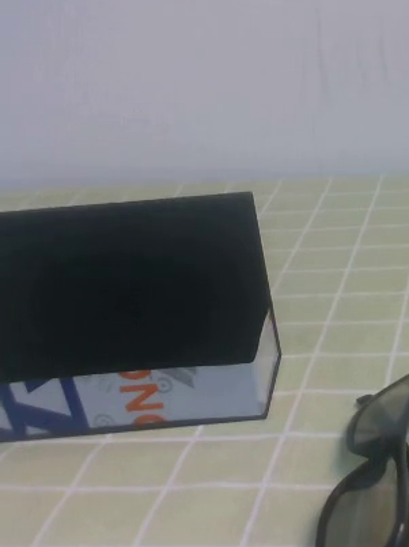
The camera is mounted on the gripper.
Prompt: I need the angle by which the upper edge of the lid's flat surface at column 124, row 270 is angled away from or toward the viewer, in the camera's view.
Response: Toward by 7 degrees.

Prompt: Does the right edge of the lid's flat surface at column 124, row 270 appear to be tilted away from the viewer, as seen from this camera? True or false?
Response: False.

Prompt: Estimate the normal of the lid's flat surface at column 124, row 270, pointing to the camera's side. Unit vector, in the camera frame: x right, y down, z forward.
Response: (-0.21, 0.11, -0.97)

